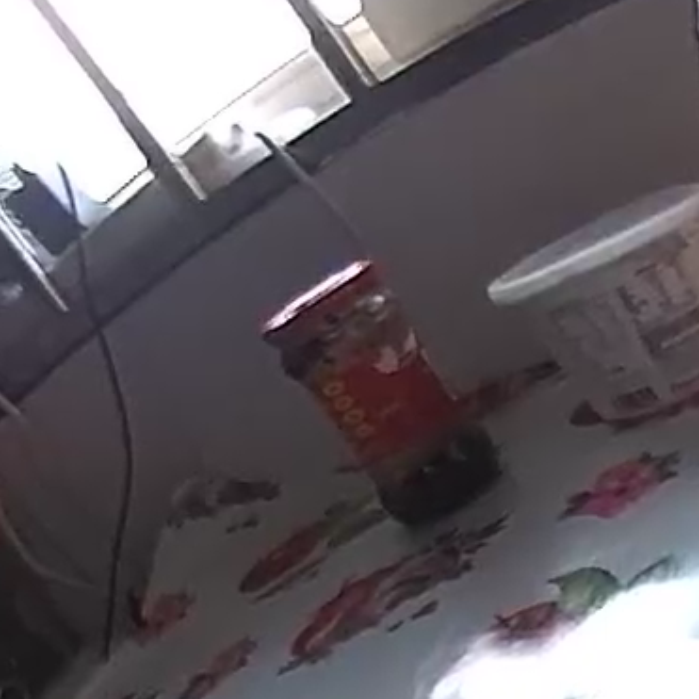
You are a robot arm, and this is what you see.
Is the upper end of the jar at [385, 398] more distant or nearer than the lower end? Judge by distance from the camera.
nearer
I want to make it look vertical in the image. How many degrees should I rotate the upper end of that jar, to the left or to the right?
turn it 36 degrees to the right
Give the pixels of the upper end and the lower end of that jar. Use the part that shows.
[306, 290] and [463, 506]
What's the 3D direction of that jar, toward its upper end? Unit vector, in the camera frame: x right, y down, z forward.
[-0.58, -0.81, -0.12]
